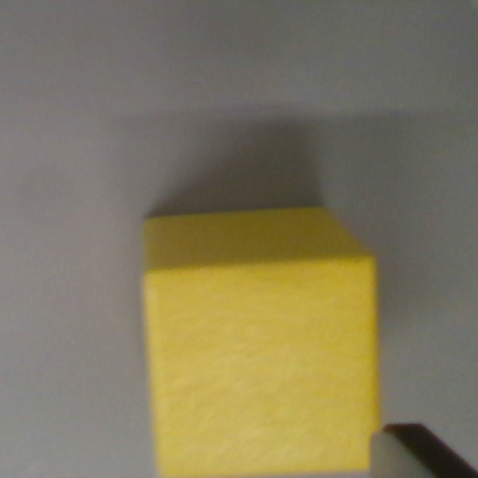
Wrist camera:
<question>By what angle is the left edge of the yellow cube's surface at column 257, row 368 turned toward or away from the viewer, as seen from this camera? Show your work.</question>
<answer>Normal (right, down, forward): x=0.12, y=0.24, z=-0.96
Result: toward by 8 degrees</answer>
